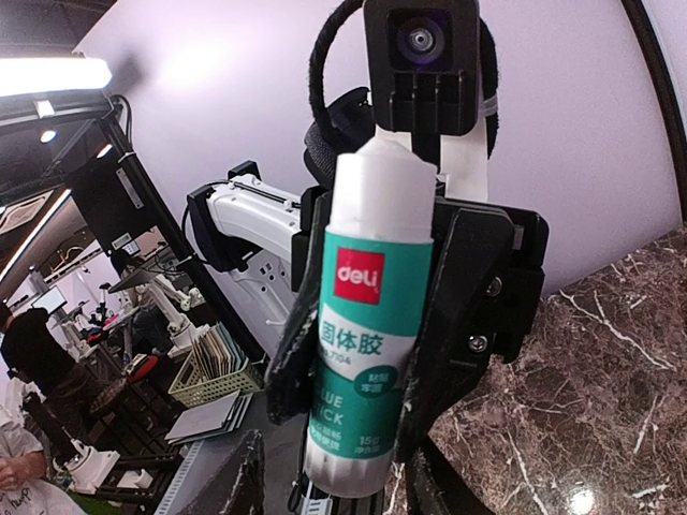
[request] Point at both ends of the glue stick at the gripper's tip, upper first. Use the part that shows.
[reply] x=389, y=138 and x=340, y=497
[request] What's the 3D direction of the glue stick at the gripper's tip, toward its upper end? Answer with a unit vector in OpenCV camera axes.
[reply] (0.11, -0.99, -0.13)
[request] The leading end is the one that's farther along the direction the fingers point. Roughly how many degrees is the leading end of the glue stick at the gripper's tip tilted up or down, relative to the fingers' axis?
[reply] 72 deg up
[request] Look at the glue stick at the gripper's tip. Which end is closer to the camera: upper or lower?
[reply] Upper
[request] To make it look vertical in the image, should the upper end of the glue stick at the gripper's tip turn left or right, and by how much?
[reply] Turn it 8 deg left
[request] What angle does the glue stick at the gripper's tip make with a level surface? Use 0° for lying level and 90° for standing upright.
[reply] 54 deg
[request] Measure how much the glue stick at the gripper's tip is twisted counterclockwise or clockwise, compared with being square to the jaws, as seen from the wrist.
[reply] 7 deg clockwise
